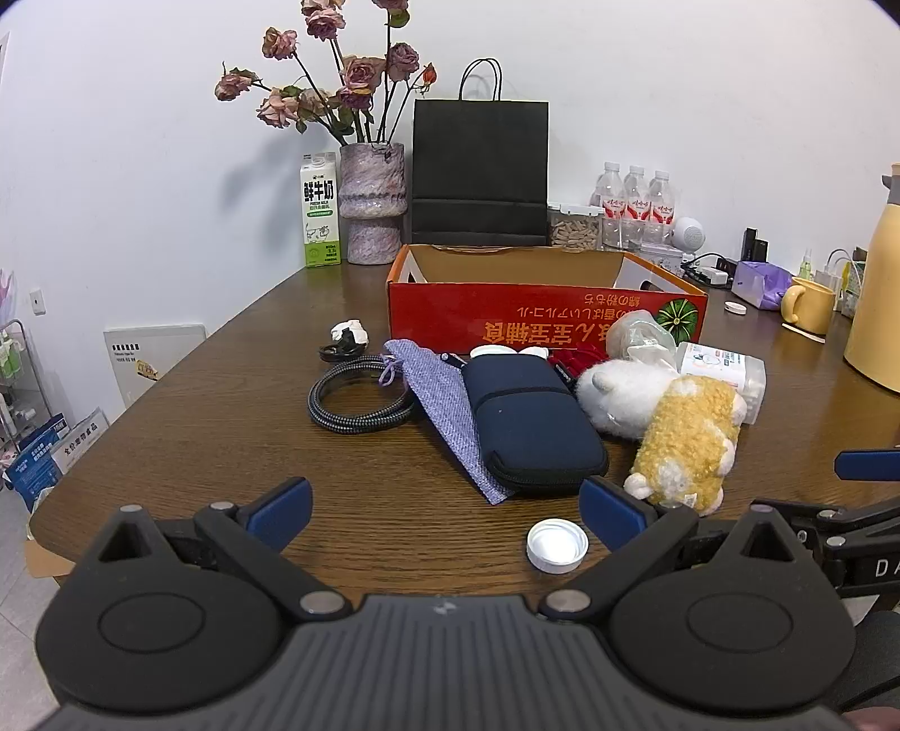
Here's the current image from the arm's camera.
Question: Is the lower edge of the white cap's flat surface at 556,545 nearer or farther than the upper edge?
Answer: Nearer.

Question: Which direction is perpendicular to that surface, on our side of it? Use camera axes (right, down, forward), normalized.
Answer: x=0.03, y=-0.88, z=-0.47

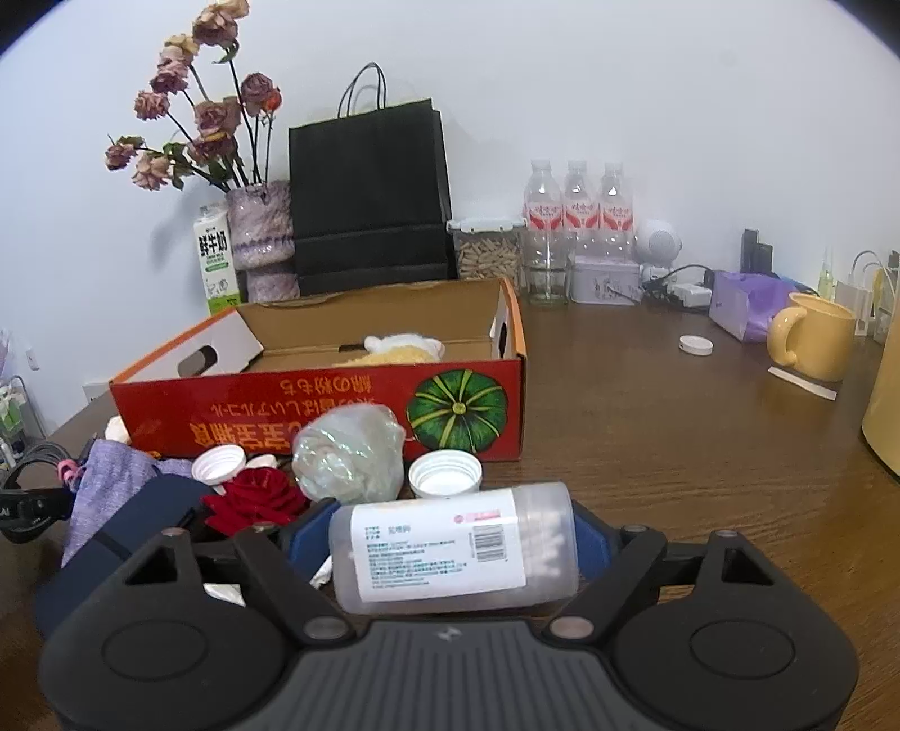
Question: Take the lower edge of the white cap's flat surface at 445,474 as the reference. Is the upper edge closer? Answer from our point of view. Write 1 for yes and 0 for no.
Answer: 0

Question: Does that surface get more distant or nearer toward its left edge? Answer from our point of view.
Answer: More distant.

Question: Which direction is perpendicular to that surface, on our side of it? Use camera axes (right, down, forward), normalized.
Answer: x=-0.10, y=-0.90, z=-0.42

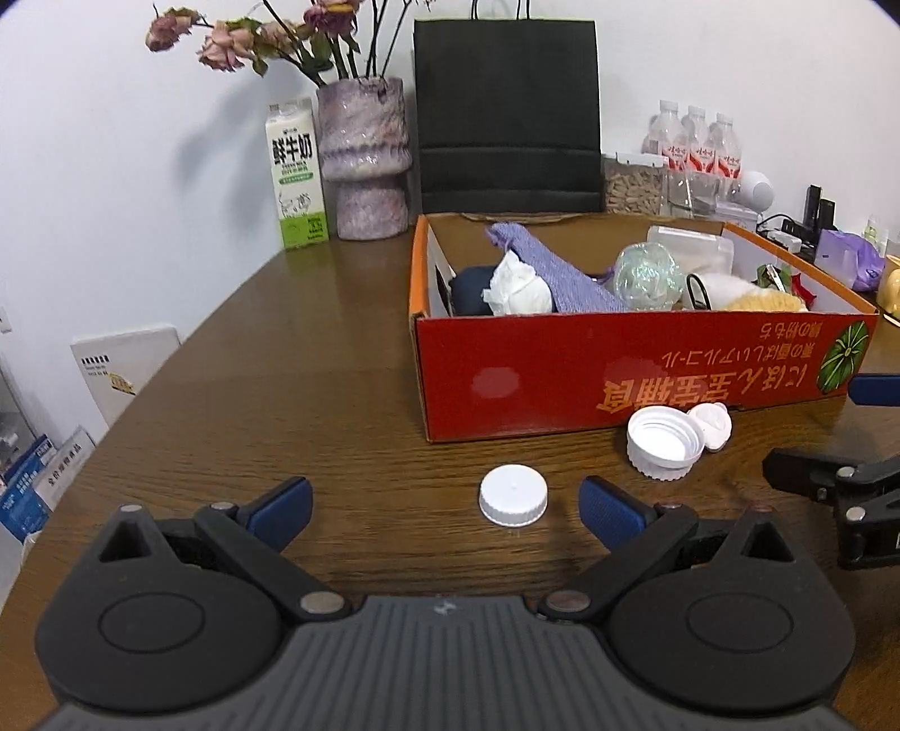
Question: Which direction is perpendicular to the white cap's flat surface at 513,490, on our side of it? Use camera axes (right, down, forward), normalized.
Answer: x=-0.03, y=-0.81, z=-0.59

